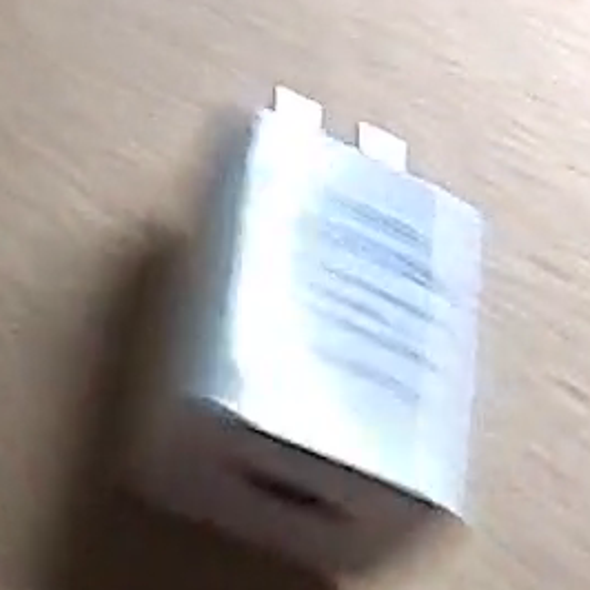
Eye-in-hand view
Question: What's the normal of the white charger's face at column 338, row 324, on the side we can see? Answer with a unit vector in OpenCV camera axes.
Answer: [0.41, -0.51, -0.76]

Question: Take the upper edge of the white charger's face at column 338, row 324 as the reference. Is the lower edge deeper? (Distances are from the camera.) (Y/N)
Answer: N

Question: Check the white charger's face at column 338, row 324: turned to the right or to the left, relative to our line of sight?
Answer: to the right

